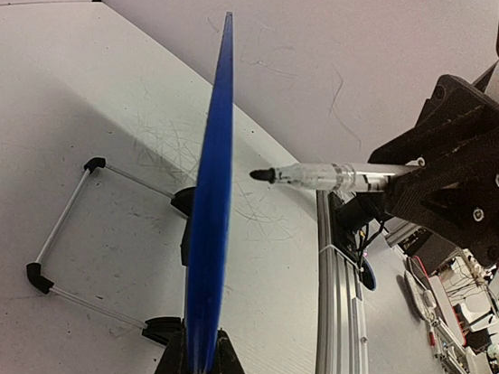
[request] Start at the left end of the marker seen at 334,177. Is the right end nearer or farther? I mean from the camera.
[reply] Farther
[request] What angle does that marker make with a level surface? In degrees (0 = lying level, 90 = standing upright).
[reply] 27°
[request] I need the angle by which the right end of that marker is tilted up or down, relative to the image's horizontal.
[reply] 0°
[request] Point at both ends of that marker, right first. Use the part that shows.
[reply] 418,176 and 250,177
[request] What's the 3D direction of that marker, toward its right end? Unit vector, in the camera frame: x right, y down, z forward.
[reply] [0.93, -0.02, 0.35]
